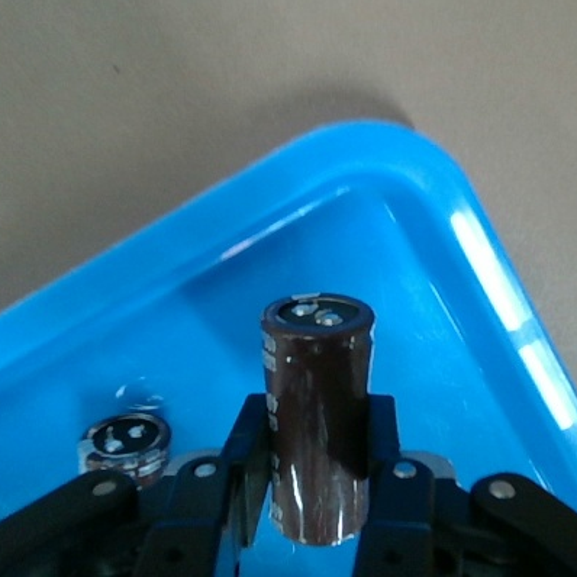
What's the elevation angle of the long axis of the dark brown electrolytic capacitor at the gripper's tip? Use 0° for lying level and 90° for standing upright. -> 3°
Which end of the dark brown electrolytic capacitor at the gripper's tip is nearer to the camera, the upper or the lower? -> the upper end
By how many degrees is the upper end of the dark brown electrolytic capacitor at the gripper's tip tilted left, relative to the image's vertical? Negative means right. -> -1
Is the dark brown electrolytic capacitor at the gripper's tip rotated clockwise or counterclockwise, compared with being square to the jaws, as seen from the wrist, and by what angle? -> 2° clockwise
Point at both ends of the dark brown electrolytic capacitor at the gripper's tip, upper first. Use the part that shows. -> (320, 295) and (317, 545)
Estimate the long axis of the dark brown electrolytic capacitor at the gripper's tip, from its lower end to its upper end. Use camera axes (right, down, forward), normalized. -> (0.00, -0.96, -0.28)
